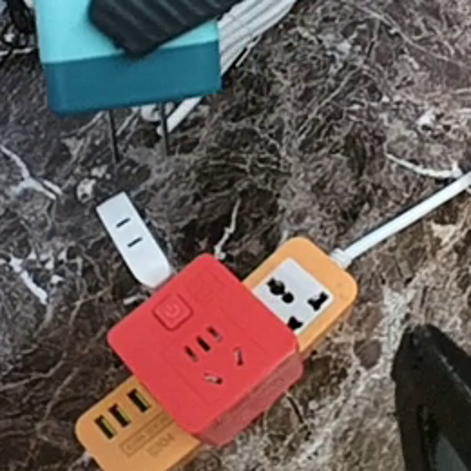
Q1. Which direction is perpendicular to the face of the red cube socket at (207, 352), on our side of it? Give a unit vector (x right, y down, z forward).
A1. (-0.14, -0.40, -0.91)

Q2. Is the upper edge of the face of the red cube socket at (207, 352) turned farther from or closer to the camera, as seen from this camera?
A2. Farther from the camera.

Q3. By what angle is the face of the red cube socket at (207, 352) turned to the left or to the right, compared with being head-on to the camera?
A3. To the left by 10 degrees.

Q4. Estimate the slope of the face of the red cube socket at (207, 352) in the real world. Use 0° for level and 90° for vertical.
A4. 3 degrees.

